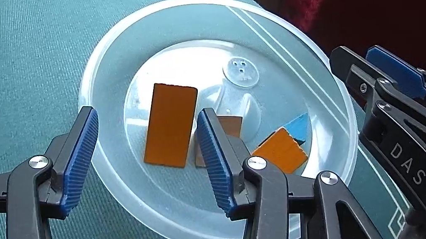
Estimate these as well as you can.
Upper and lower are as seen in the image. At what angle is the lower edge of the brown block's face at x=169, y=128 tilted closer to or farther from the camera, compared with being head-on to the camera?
farther by 16°

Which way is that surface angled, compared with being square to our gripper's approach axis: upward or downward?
up

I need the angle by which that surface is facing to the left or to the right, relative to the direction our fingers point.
left by 7°

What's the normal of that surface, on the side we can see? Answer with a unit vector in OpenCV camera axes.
[0.16, 0.24, -0.96]

